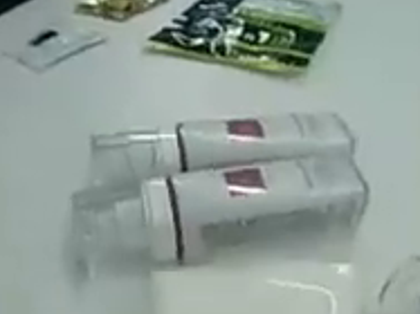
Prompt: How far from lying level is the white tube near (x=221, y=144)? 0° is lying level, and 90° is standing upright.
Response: 2°

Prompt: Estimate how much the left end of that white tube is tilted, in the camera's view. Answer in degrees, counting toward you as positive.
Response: 9

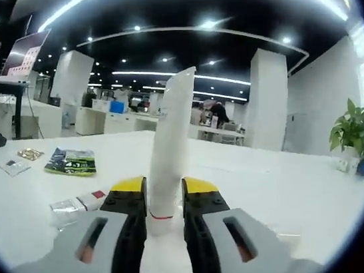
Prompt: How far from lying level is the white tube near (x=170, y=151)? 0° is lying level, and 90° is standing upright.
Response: 88°

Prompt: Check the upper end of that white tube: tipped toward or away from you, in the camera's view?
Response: toward

